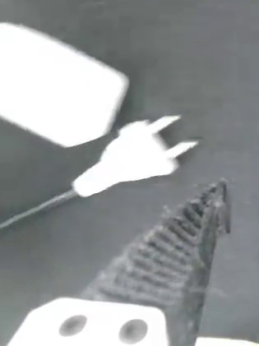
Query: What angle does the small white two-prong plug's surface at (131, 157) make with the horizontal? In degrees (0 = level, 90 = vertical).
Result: 1°
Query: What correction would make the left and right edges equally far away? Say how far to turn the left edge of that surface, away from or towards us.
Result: turn it 20° towards us
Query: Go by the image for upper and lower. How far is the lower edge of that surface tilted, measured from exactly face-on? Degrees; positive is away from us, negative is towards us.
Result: 17
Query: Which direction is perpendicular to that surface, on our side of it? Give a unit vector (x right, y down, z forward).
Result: x=-0.33, y=0.31, z=-0.89
